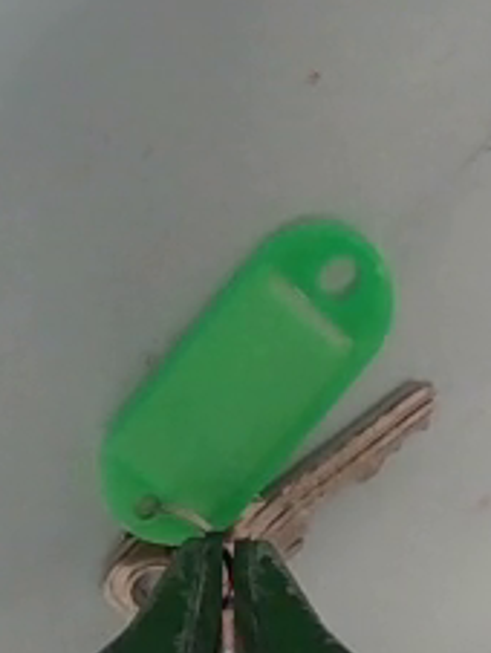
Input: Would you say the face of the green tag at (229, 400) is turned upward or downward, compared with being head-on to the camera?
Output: down
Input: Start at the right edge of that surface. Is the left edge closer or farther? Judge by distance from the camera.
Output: closer
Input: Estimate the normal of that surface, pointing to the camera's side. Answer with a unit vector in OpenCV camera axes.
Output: [0.18, 0.20, -0.96]
